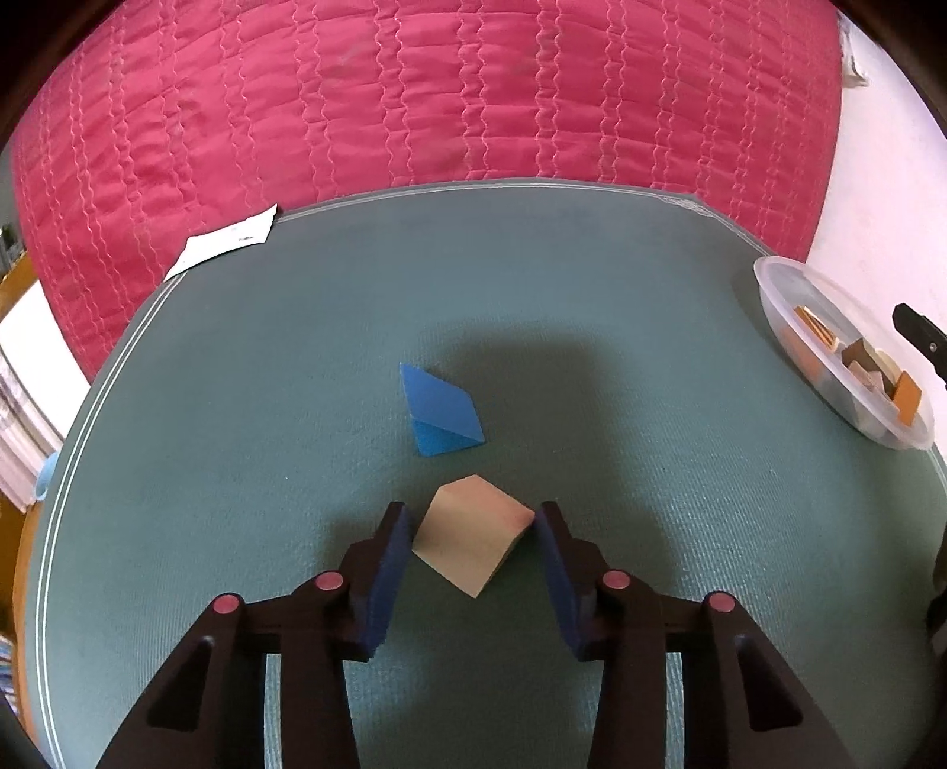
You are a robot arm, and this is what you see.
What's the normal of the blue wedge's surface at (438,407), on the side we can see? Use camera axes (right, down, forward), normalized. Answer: (0.67, -0.62, -0.40)
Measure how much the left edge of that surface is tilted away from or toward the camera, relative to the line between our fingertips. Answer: toward the camera by 42 degrees
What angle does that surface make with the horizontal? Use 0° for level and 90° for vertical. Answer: 45 degrees
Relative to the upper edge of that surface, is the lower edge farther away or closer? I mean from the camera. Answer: closer
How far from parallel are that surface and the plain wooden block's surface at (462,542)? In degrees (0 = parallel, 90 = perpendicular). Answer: 80 degrees
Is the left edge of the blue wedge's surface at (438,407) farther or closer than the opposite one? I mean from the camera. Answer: closer
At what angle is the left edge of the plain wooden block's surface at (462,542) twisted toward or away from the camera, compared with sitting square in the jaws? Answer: away from the camera by 24 degrees
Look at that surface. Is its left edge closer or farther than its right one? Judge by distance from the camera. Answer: farther
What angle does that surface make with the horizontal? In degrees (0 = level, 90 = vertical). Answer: 42 degrees
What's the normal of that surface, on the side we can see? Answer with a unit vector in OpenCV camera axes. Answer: (-0.40, -0.13, -0.91)
